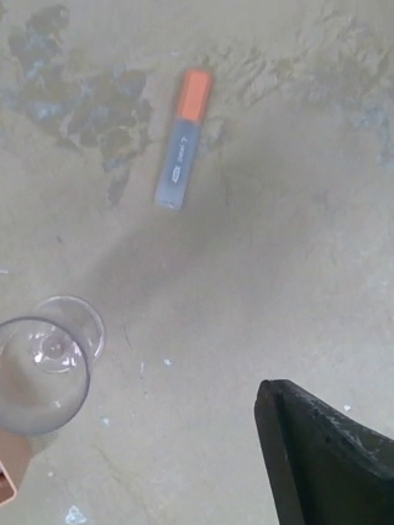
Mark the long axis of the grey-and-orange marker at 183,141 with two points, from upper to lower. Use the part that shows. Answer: 200,70 and 167,207
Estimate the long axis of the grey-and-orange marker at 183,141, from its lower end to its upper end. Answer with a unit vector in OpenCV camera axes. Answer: (0.24, -0.97, 0.04)
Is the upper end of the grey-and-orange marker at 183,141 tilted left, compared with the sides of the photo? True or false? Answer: False.
